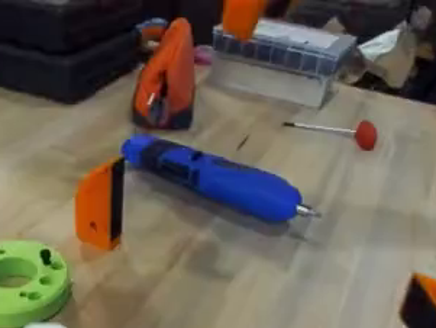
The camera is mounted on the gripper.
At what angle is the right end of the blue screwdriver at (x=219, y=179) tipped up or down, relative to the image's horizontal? 21 deg down
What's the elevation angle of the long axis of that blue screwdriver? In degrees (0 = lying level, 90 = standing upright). 1 deg
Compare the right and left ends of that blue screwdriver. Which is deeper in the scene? the left end
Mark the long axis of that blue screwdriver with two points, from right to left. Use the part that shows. (x=317, y=216) and (x=124, y=142)
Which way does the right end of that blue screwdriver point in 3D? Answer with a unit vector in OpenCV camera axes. (0.86, 0.32, -0.40)
